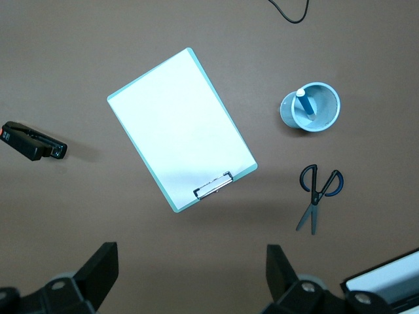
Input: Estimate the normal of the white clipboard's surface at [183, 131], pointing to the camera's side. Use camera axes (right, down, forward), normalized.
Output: [-0.05, 0.10, -0.99]
